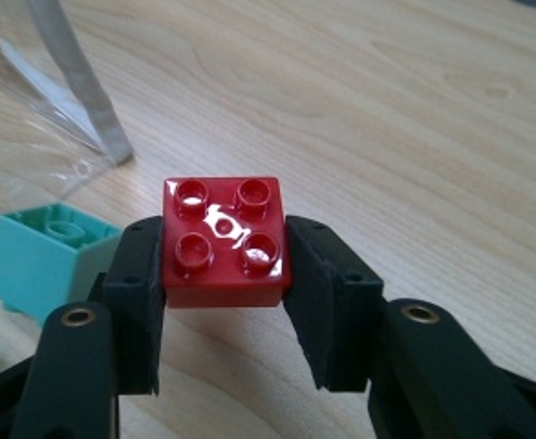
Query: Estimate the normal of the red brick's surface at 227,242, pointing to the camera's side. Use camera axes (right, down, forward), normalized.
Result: (0.12, -0.49, -0.86)
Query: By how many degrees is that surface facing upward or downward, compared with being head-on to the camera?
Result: up by 26°
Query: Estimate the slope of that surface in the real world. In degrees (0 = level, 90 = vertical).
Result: 1°
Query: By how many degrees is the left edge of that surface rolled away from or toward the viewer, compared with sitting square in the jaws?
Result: away by 3°
